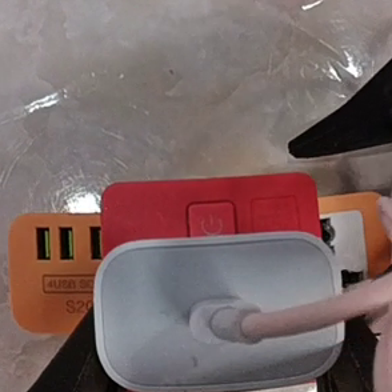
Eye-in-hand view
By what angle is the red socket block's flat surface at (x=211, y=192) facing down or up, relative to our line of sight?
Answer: Up by 10 degrees
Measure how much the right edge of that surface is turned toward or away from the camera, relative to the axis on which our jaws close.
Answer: Away from the camera by 3 degrees
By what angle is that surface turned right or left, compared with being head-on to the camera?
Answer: Right by 3 degrees
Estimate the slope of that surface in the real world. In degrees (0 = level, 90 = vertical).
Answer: 4 degrees
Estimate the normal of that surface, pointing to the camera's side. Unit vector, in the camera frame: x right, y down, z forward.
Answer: (0.01, -0.16, -0.99)
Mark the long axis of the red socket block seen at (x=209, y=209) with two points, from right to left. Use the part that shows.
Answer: (x=318, y=199) and (x=100, y=214)
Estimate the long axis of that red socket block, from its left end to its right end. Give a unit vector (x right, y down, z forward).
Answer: (1.00, -0.06, 0.03)
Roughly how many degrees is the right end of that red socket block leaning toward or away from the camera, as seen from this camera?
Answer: Away from the camera by 3 degrees
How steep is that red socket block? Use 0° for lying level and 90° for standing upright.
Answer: 3 degrees
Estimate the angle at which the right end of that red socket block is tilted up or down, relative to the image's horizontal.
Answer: Up by 4 degrees
